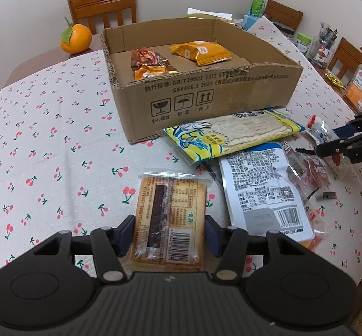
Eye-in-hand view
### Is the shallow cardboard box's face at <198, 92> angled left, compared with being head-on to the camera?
no

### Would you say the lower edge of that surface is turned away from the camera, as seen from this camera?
yes

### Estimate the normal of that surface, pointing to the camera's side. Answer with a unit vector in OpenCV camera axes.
x=0.39, y=0.79, z=-0.48

